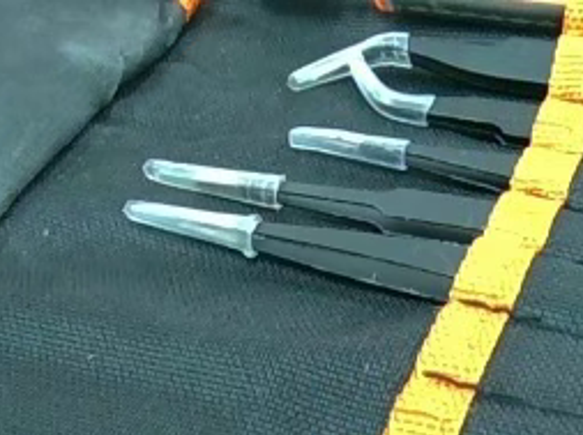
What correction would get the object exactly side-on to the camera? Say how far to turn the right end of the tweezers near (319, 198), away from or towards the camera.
turn it 24° away from the camera
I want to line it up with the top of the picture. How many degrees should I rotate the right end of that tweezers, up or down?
turn it 9° up
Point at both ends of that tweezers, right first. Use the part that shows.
(488, 226) and (143, 171)
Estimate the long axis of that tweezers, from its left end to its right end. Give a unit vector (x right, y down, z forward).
[0.90, 0.13, -0.42]
